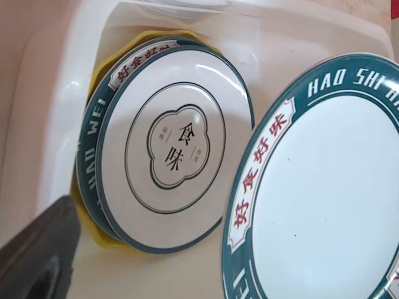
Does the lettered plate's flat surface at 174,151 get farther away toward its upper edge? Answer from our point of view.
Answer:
Nope
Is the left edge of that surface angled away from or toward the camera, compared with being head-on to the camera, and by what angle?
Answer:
Toward by 34 deg
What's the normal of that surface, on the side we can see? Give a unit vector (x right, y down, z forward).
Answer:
x=0.59, y=0.26, z=-0.76
